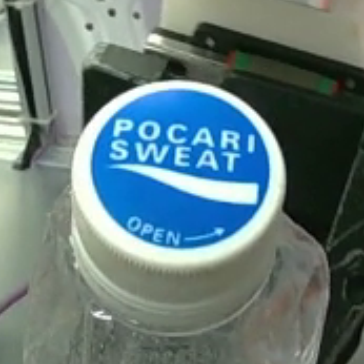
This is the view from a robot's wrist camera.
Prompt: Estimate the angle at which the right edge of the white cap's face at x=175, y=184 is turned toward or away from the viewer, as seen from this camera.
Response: 1° away

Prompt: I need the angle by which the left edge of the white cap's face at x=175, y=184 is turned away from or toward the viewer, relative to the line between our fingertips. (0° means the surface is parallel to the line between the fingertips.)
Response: 2° toward

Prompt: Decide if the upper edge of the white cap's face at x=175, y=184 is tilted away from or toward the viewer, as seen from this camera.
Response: away

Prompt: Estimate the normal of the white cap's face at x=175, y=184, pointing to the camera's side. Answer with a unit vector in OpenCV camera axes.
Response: (0.02, -0.42, -0.91)

